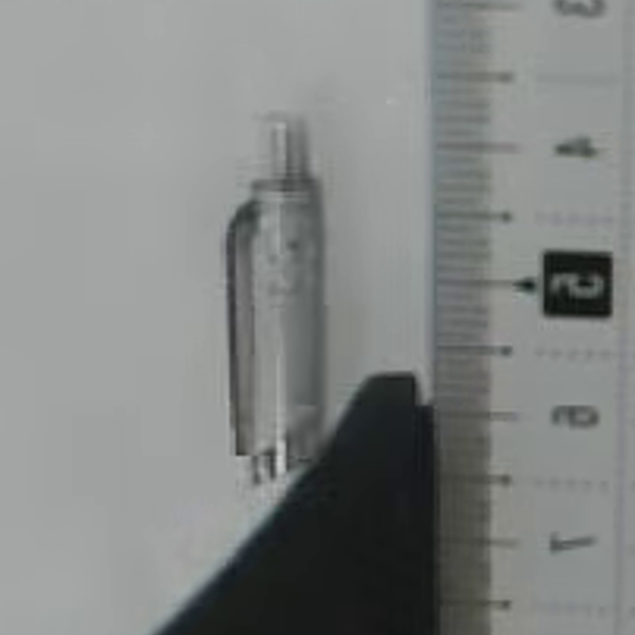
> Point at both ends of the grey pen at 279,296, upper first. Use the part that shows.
279,117 and 278,481
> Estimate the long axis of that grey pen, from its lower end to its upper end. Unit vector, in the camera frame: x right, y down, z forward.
[-0.02, -0.99, -0.13]
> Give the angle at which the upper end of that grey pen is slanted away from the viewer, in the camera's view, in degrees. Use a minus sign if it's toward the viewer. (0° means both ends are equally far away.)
-7
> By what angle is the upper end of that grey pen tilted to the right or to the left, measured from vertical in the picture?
0 degrees
